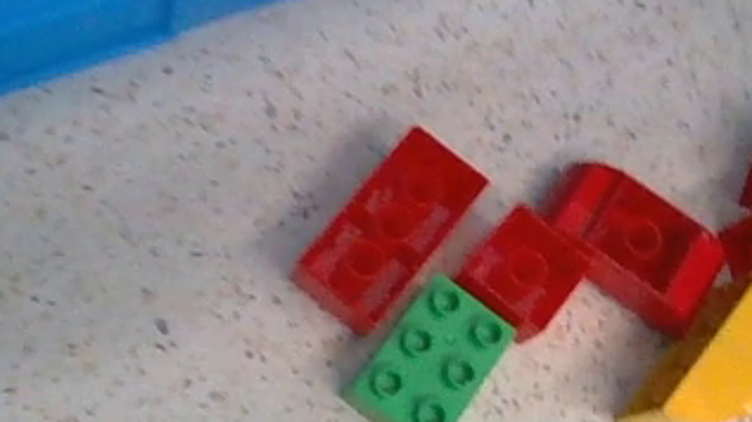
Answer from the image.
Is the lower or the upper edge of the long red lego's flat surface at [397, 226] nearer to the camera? Lower
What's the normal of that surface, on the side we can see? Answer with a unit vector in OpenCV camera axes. (0.16, -0.26, -0.95)
